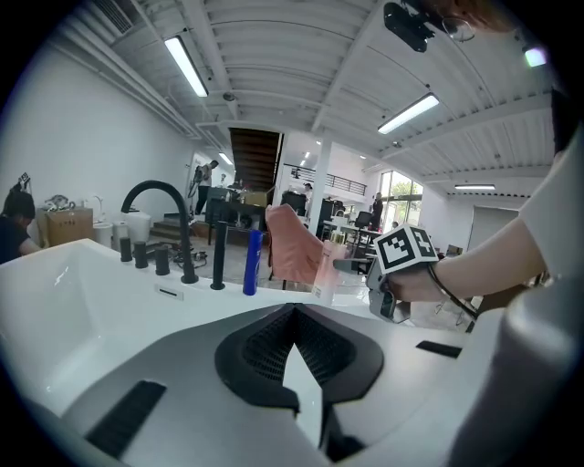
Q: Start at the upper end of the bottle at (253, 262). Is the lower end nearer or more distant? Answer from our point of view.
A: More distant
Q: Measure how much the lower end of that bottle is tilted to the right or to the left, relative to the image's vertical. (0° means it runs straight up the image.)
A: To the left by 7 deg
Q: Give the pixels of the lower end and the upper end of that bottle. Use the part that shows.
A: (249, 295) and (257, 230)
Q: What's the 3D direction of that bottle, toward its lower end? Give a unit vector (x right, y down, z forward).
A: x=-0.18, y=0.98, z=0.10
